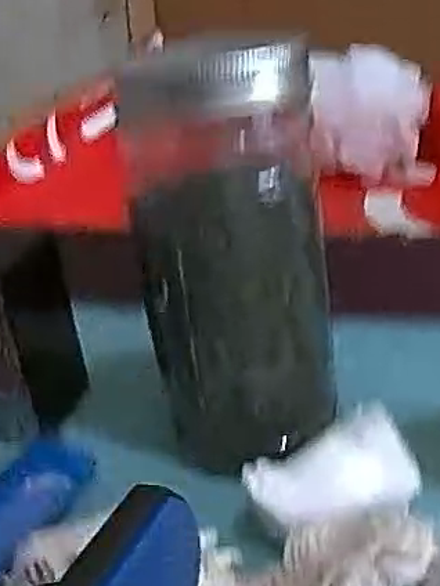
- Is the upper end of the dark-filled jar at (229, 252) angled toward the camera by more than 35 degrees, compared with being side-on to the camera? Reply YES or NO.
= NO
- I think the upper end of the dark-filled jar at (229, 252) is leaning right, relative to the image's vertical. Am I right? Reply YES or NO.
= NO
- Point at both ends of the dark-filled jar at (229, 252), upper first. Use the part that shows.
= (199, 36) and (272, 465)
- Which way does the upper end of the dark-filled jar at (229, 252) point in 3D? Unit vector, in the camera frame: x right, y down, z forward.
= x=-0.17, y=-0.90, z=-0.40
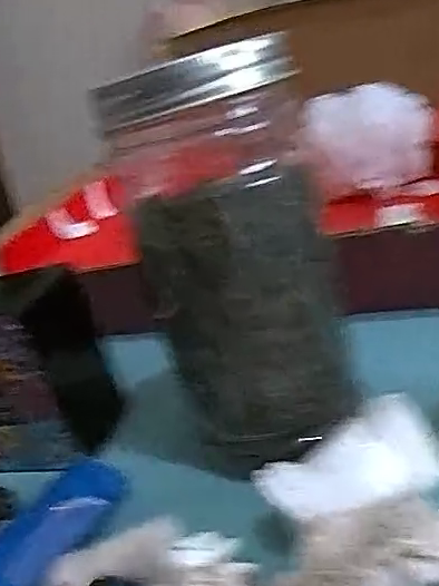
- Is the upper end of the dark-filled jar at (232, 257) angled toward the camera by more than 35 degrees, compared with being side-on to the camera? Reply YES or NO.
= NO
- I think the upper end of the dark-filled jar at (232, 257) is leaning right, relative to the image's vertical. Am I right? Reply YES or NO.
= NO
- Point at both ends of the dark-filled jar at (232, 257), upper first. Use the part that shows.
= (188, 52) and (285, 462)
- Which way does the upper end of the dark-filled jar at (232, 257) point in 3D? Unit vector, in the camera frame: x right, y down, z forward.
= x=-0.24, y=-0.91, z=-0.33
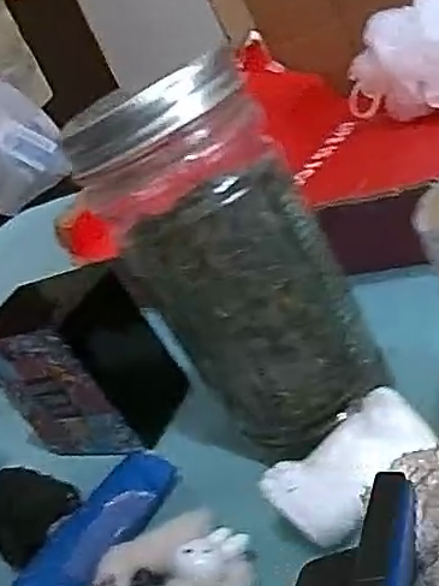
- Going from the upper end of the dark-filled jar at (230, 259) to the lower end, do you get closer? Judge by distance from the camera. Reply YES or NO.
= NO
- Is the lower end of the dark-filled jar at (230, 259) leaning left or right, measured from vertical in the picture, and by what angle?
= Right by 30 degrees.
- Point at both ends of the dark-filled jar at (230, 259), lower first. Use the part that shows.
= (334, 434) and (133, 80)
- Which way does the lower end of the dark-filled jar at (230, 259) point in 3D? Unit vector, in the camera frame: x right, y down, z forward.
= x=0.48, y=0.79, z=0.38
